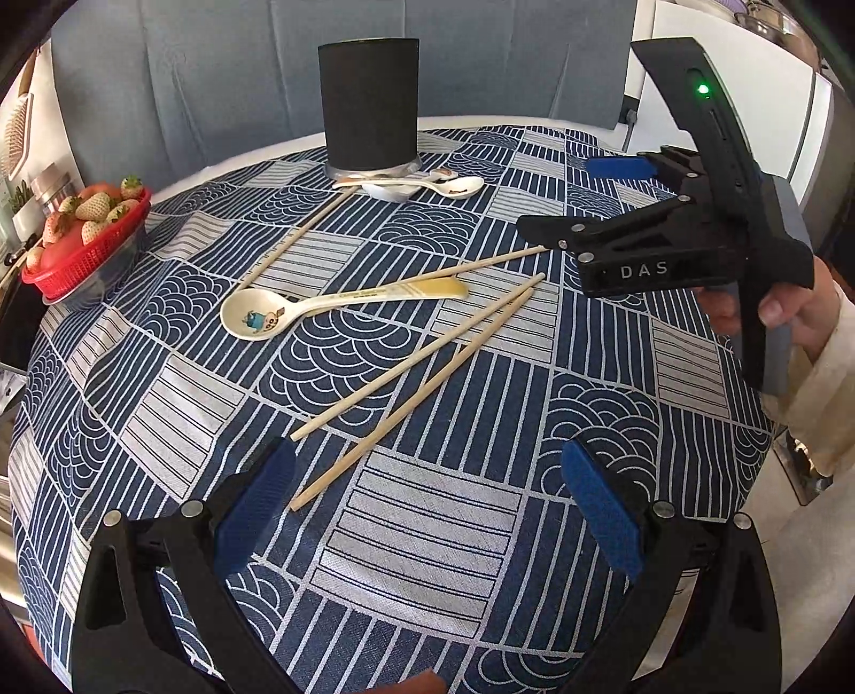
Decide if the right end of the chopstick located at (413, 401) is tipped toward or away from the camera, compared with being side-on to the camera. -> Away from the camera
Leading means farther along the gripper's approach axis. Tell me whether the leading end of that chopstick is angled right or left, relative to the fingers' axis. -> Right
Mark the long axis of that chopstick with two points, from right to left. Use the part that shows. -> (533, 289) and (290, 509)
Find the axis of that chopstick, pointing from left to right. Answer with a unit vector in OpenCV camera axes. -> x=0.67, y=-0.56, z=0.48
